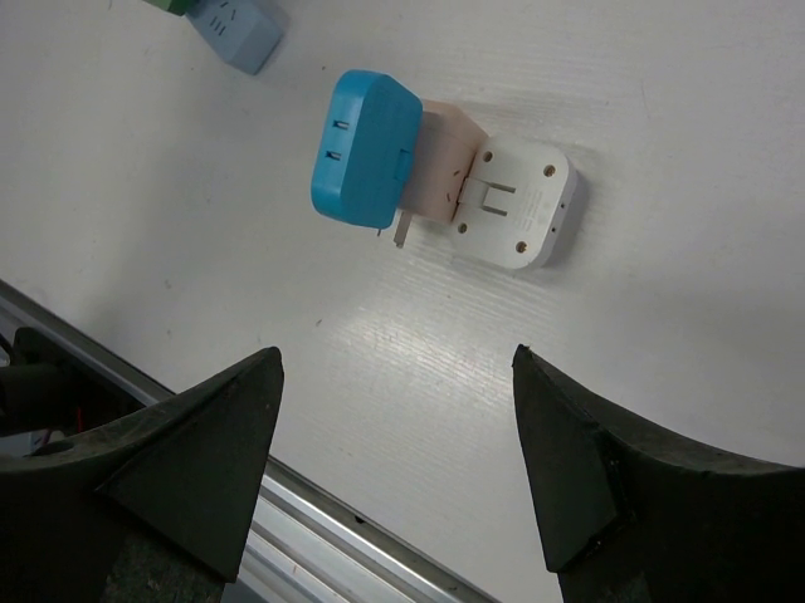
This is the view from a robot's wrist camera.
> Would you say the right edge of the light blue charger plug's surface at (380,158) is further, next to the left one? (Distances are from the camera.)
Yes
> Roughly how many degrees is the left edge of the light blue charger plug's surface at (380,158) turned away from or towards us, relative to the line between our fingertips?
58° towards
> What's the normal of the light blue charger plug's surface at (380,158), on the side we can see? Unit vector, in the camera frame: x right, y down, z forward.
[0.83, 0.31, -0.46]
